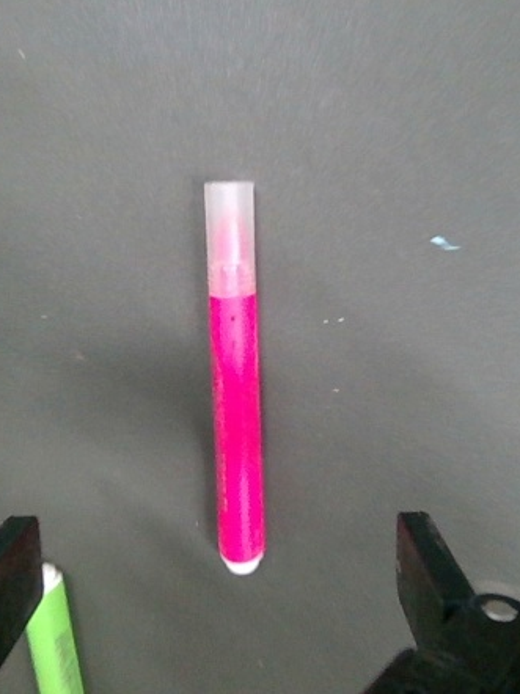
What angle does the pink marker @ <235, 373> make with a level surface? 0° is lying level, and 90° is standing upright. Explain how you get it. Ends: upper <229, 182>; lower <243, 574>
Axis, lower to upper (right, down, forward): [-0.03, -0.98, -0.17]
Up: [-0.06, 0.24, -0.97]
Result: 4 deg
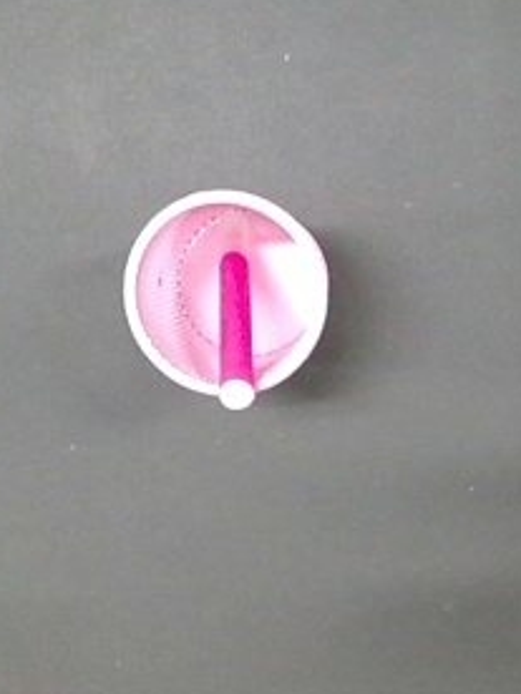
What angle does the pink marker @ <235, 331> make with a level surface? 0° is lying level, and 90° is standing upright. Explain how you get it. Ends: upper <232, 252>; lower <239, 408>
Axis, lower to upper (right, down, forward): [-0.04, -0.65, 0.76]
Up: [-0.12, 0.11, -0.99]
Result: 55 deg
